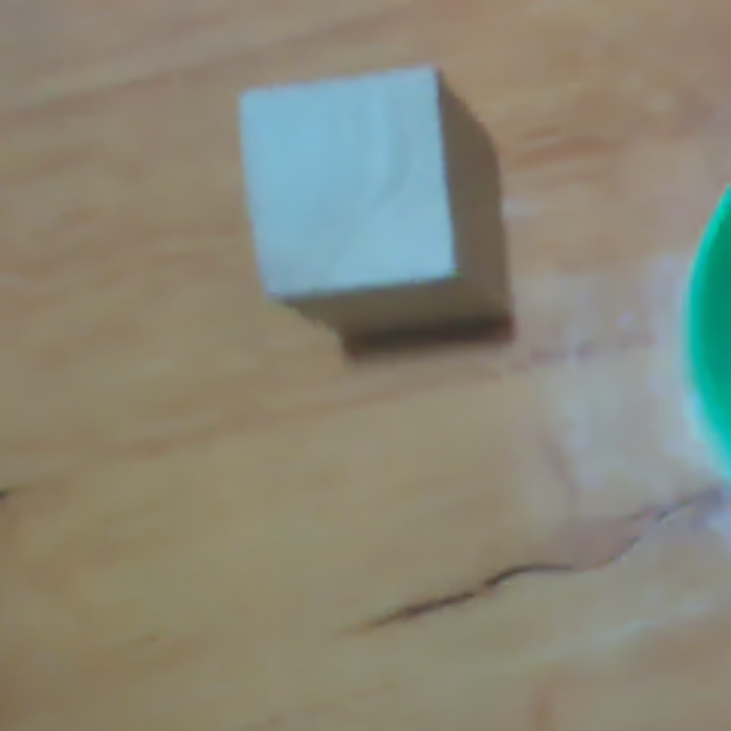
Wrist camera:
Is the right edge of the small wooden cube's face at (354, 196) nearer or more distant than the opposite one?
nearer
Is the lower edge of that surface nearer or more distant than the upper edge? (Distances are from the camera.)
nearer
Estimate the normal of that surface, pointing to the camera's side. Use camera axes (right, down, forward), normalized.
(-0.35, -0.12, -0.93)
